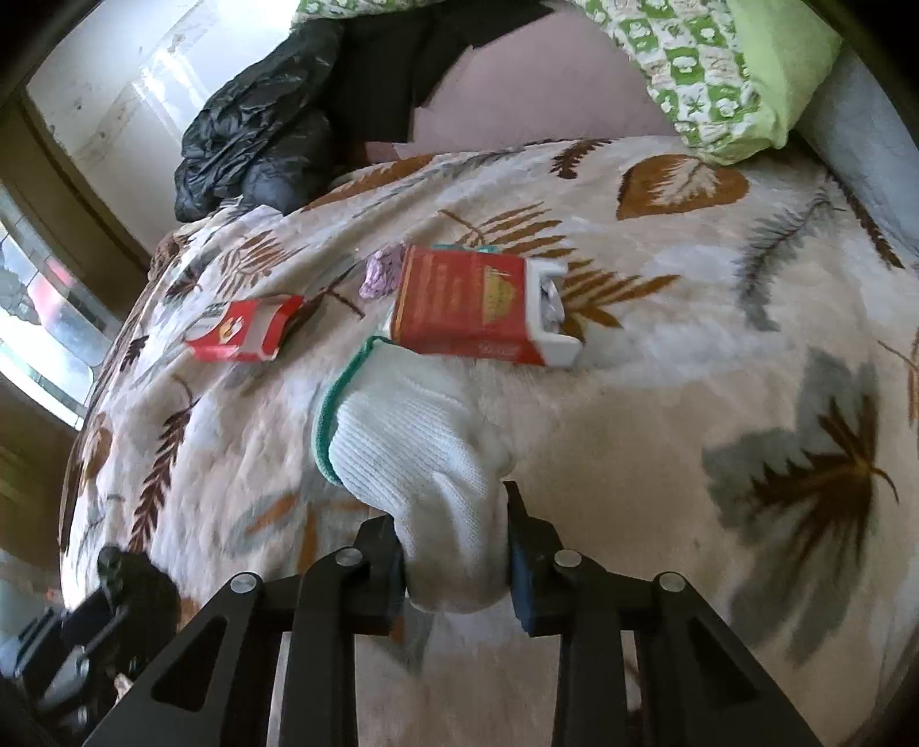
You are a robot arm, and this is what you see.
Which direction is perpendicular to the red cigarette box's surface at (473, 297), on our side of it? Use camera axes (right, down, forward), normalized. [-0.04, -0.36, -0.93]
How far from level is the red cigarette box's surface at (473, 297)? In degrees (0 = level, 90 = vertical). 19°
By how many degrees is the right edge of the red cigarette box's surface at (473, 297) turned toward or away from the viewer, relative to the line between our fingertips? 3° toward the viewer
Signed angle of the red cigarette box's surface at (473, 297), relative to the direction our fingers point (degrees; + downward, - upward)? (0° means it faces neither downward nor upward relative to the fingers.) -32
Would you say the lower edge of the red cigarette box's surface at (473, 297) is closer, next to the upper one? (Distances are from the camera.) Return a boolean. True
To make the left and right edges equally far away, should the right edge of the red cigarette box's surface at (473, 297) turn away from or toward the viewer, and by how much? 0°
